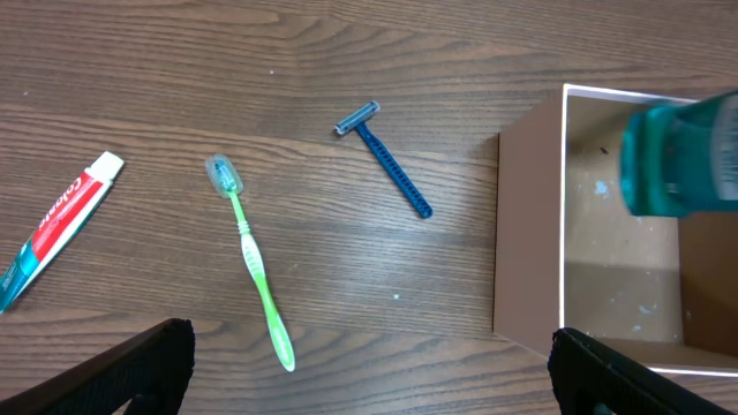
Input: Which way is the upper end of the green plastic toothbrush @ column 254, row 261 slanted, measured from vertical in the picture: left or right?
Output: Left.
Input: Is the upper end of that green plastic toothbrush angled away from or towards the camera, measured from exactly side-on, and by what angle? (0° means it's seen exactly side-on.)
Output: 3° away from the camera.
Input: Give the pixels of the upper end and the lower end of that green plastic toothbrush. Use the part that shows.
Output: column 219, row 154 and column 290, row 371
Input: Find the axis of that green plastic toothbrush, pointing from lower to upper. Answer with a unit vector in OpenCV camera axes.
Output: x=-0.34, y=-0.94, z=0.09
